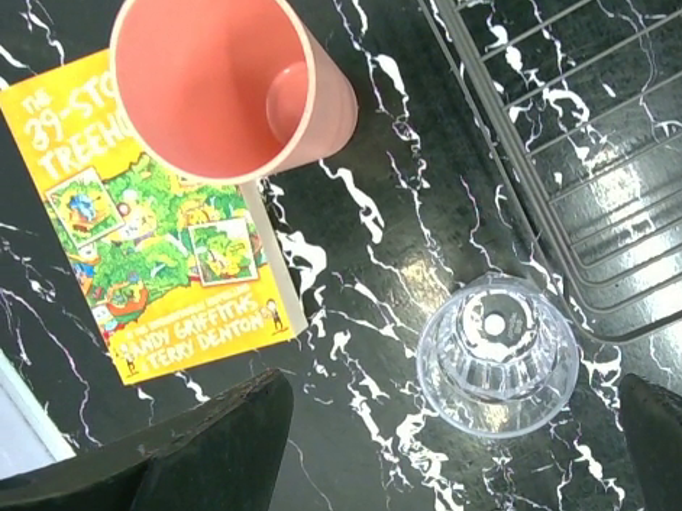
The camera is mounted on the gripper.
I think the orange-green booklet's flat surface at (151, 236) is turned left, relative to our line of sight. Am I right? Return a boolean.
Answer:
True
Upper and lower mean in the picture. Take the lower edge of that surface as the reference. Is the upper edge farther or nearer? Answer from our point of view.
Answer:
Nearer.
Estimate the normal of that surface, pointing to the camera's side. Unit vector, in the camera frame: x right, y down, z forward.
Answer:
[-0.28, 0.15, -0.95]
